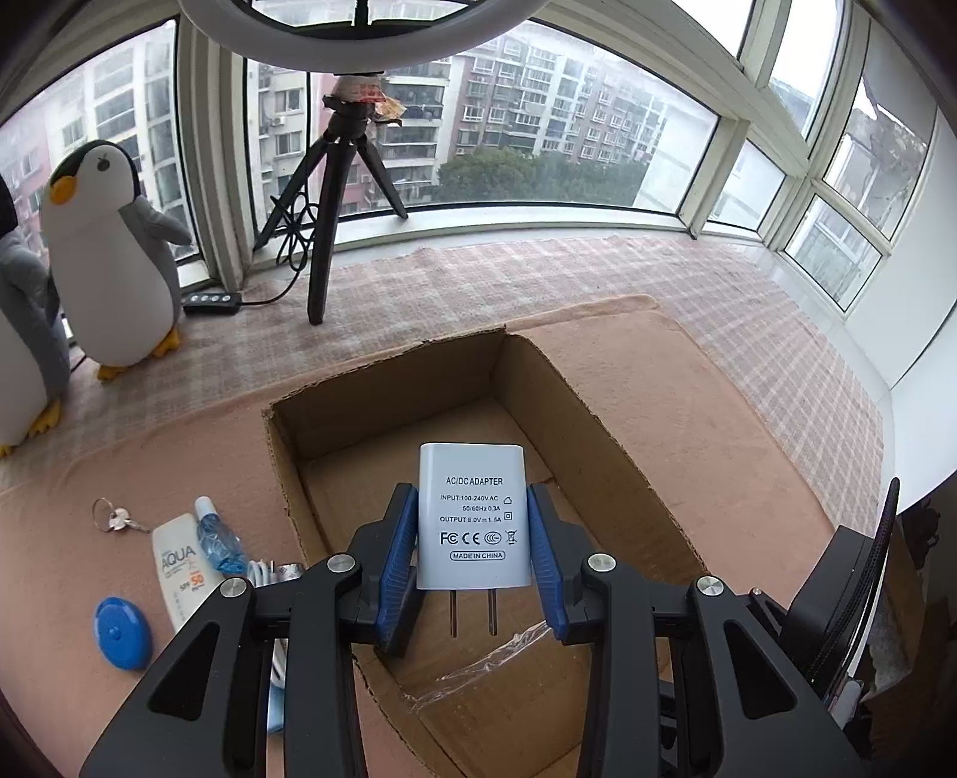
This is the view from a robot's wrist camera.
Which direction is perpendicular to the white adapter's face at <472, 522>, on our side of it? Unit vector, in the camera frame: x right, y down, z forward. x=0.15, y=-0.39, z=-0.91
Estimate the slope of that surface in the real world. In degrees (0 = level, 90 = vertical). 16°
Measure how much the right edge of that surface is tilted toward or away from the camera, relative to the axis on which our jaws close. Away by 7°
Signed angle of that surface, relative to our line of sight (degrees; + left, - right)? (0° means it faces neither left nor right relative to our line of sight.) -8
